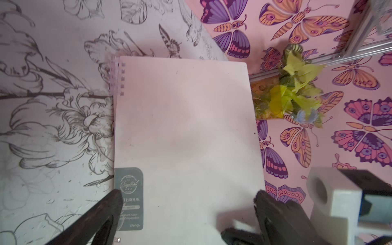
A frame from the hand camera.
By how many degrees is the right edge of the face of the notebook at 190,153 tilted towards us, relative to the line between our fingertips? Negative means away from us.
-7
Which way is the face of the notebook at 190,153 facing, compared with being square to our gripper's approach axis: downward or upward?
Up
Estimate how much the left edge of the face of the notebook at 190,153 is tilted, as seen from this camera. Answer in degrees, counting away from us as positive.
-7
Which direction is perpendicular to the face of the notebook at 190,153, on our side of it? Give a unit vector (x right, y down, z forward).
[0.17, -0.15, -0.97]
